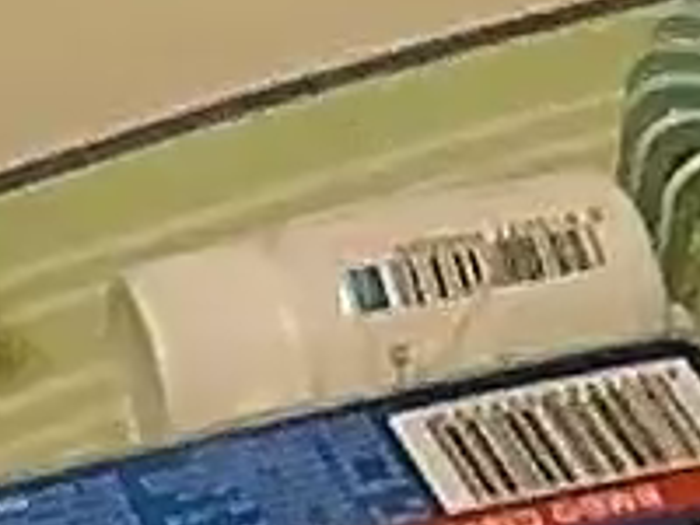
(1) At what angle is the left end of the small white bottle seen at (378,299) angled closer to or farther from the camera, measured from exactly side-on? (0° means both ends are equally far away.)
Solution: closer to the camera by 13 deg
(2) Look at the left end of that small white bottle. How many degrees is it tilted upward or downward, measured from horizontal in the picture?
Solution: downward by 14 deg
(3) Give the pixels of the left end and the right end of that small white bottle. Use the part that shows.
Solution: (104,370) and (654,236)
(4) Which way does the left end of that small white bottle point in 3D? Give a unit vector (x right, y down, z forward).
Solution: x=-0.95, y=0.23, z=-0.22
